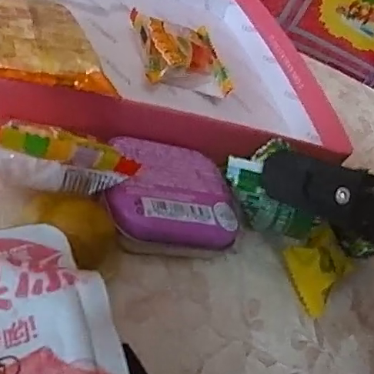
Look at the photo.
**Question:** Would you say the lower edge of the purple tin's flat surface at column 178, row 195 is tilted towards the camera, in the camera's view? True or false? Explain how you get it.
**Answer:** Normal (right, down, forward): [0.50, -0.62, -0.61]
Result: True

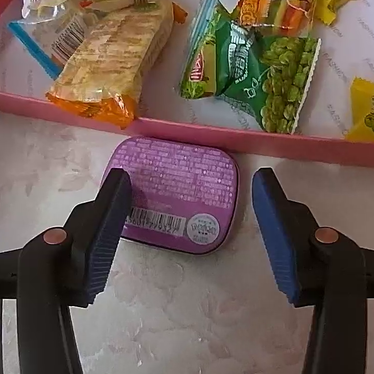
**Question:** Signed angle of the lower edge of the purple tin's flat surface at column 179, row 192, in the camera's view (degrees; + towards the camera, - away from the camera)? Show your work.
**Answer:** Normal (right, down, forward): [-0.10, -0.30, -0.95]
Result: 17

